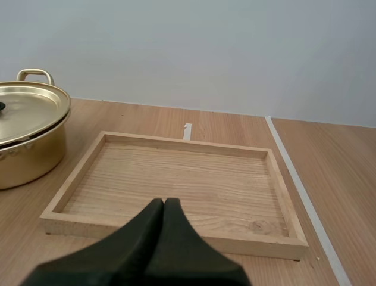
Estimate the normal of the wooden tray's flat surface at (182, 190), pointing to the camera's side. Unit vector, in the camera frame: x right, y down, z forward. [0.07, -0.81, -0.58]
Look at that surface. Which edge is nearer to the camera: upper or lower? the lower edge
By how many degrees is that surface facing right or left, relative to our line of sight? 4° right
